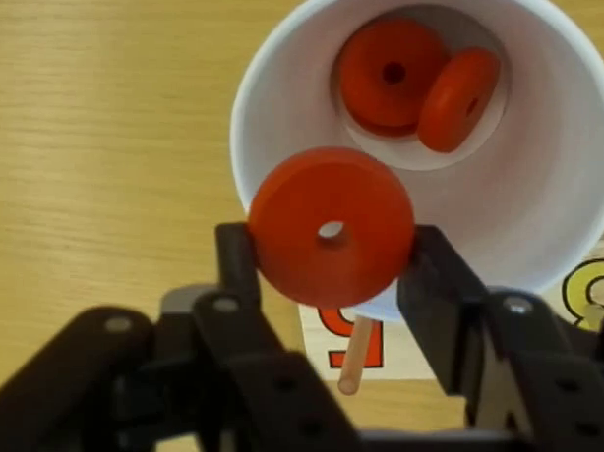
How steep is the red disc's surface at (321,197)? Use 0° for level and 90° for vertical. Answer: 14°
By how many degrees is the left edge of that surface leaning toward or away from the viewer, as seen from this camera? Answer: 6° toward
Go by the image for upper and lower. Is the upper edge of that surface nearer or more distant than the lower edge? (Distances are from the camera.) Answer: nearer
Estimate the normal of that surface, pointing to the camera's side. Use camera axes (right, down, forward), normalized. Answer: [0.07, 0.32, -0.94]
